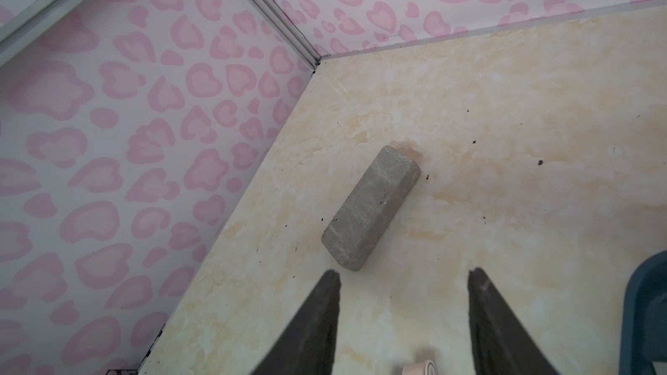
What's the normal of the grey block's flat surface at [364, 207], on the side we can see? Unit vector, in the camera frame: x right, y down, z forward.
(-0.61, -0.41, -0.67)
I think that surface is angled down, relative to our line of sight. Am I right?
no
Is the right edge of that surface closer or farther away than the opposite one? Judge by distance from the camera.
closer
